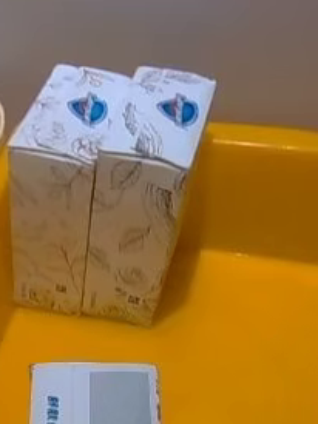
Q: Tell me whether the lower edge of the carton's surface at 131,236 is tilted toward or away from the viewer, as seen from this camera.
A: Away
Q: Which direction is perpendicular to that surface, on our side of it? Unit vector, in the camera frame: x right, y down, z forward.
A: (-0.18, 0.64, -0.75)
